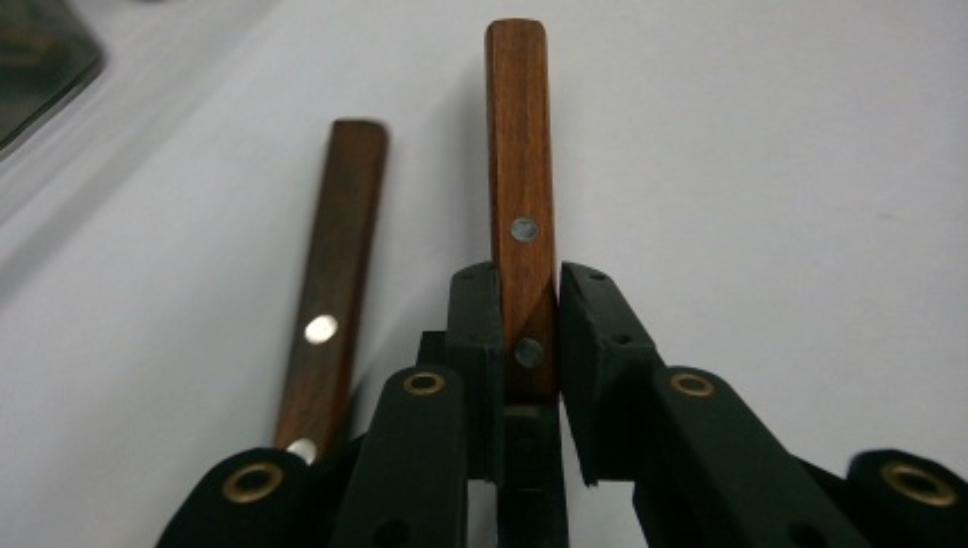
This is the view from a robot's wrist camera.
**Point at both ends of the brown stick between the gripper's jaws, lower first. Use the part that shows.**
<531, 402> and <513, 20>

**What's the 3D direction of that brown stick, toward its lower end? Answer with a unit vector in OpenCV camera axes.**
(0.03, 0.98, -0.20)

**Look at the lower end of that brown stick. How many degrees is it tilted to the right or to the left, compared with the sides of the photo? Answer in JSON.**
{"direction": "right", "degrees": 3}

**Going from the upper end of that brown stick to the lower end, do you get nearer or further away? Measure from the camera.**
Nearer.

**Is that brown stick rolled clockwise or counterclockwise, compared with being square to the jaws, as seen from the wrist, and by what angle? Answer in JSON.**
{"direction": "CCW", "degrees": 2}

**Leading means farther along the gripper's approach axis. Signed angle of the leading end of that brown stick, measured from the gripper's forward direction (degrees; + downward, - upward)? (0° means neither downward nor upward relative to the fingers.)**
-61

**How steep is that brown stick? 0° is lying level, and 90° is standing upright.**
12°.

